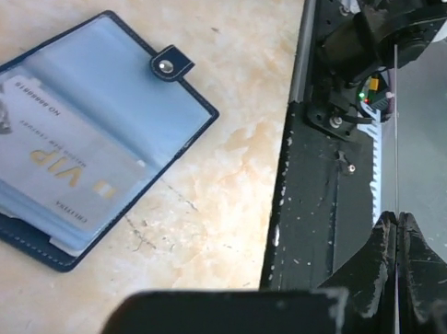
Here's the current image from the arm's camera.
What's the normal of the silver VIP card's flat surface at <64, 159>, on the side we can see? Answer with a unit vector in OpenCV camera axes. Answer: x=0.49, y=-0.32, z=-0.81
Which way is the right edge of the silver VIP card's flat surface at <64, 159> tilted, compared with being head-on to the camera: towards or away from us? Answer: away
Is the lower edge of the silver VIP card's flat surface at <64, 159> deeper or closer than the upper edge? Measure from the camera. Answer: closer
